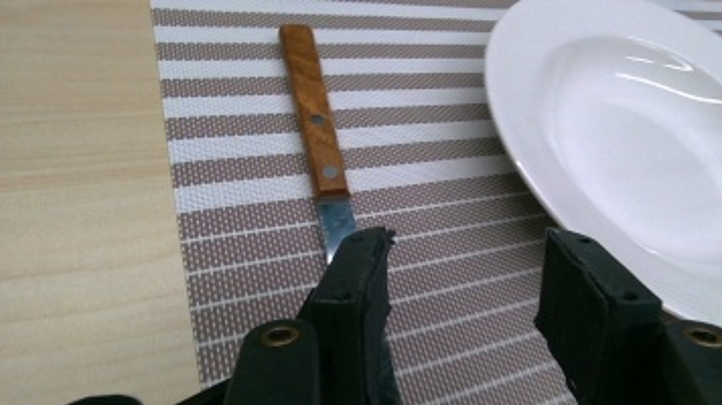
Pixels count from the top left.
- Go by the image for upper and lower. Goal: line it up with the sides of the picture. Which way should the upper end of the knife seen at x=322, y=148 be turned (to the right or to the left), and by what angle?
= turn it right by 12°
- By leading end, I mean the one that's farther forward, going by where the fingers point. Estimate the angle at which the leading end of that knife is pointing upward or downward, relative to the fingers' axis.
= up by 50°
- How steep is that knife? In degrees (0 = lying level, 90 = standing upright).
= 2°
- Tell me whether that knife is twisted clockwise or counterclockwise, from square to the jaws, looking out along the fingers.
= CCW
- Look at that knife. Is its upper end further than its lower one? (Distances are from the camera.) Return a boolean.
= true
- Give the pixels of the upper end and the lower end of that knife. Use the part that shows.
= x=295, y=23 and x=345, y=258
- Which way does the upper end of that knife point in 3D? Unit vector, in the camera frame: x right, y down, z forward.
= (-0.20, -0.85, 0.49)
